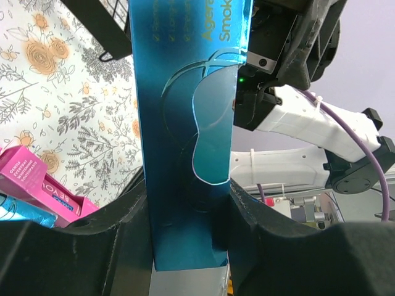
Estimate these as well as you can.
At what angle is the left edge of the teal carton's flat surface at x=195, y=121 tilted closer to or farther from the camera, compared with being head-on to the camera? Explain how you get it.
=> Normal (right, down, forward): x=0.08, y=0.34, z=-0.94
Result: 4° closer to the camera.
